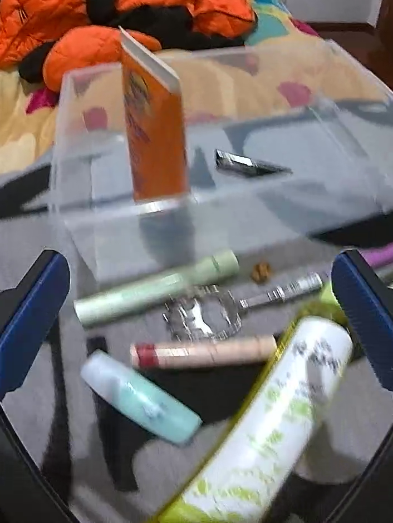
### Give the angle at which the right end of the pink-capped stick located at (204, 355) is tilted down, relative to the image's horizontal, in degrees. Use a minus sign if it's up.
-4

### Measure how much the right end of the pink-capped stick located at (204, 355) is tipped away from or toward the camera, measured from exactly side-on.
4 degrees away.

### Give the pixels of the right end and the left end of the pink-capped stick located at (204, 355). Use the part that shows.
(277, 347) and (131, 357)

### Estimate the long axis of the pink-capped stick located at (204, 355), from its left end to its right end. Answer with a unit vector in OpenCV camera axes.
[1.00, -0.05, 0.06]

